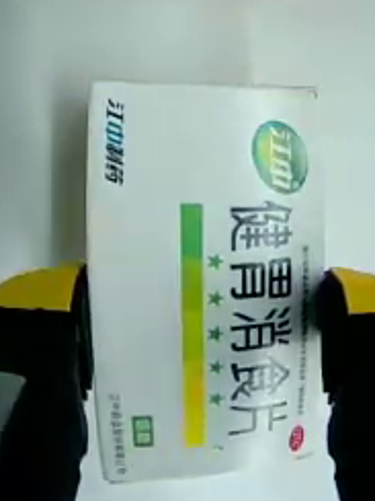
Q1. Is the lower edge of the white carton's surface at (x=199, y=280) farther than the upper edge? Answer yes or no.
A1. Yes

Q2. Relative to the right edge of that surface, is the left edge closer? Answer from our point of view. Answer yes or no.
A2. Yes

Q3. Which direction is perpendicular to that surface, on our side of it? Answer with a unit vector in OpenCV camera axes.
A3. (0.13, 0.14, -0.98)

